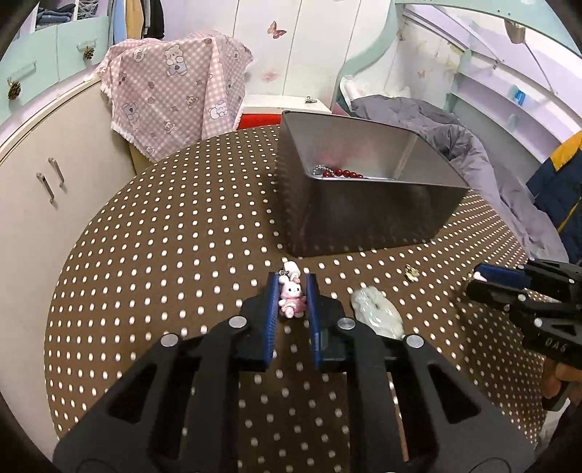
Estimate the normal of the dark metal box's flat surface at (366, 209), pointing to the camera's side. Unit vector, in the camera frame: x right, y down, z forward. x=0.17, y=0.77, z=-0.61
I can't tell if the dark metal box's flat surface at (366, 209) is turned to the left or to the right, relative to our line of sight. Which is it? To the right
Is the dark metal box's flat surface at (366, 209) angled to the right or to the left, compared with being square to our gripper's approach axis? To the right
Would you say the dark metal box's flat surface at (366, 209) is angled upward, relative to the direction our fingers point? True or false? False
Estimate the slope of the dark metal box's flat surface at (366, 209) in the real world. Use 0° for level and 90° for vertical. 89 deg
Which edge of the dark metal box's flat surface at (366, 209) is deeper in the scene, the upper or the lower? The lower edge
